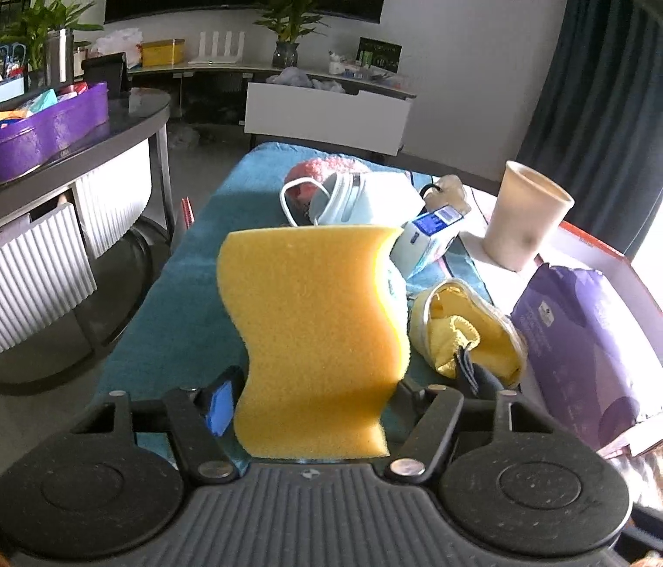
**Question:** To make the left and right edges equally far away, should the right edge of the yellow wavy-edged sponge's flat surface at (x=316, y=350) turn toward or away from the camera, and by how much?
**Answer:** Turn it 2° away from the camera.

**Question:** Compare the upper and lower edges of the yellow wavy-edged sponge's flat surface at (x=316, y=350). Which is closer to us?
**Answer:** Upper.

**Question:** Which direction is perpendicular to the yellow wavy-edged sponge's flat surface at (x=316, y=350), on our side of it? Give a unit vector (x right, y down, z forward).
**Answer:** (0.01, 0.19, -0.98)

